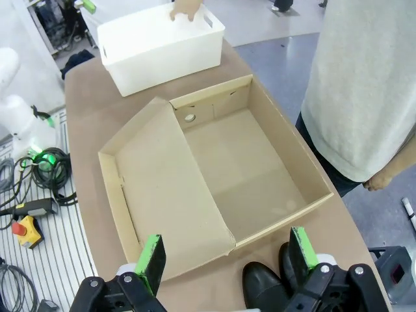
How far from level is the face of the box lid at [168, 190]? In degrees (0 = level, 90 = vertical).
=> 35 deg
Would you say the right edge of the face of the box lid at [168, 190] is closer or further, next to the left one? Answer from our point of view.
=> Closer
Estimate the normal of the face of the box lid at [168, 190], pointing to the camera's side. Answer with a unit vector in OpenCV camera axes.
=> x=-0.55, y=-0.17, z=-0.82
